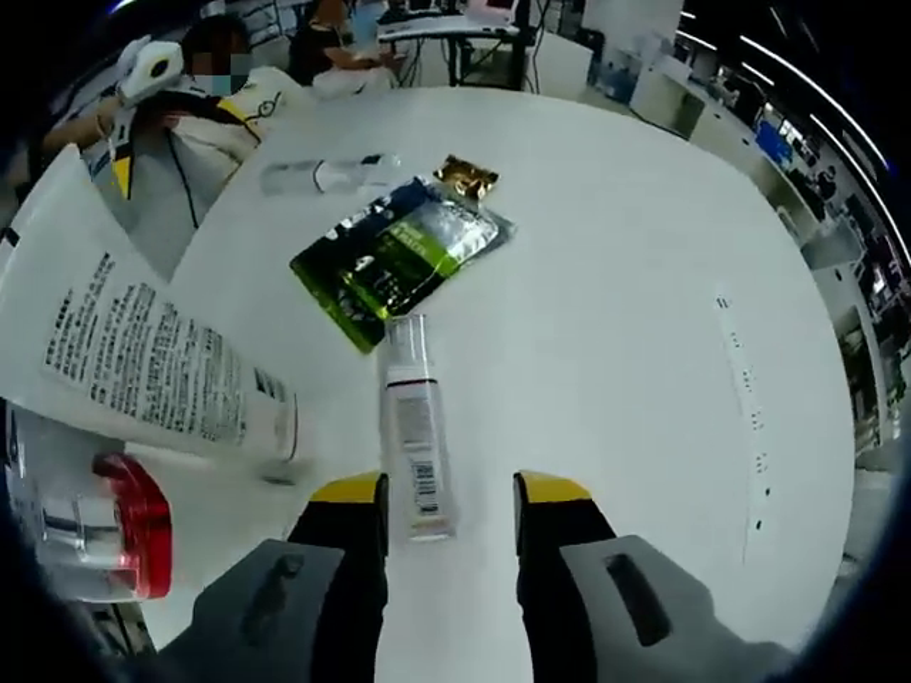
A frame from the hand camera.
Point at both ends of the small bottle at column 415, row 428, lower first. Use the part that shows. column 428, row 540 and column 405, row 315
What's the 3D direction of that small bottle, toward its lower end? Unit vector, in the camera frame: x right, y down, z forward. [0.13, 0.89, -0.43]
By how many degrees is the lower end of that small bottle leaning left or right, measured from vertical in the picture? 6 degrees right.
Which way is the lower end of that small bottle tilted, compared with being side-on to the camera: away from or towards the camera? Towards.
